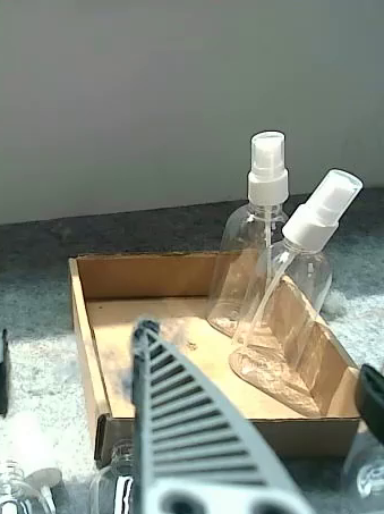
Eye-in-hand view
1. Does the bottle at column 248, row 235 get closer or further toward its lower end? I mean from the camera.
Further
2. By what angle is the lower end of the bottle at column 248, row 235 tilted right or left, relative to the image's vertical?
21 degrees left
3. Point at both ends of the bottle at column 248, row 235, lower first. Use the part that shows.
column 212, row 330 and column 287, row 133
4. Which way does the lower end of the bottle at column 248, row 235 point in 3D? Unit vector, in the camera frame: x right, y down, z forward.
[-0.24, 0.82, 0.52]
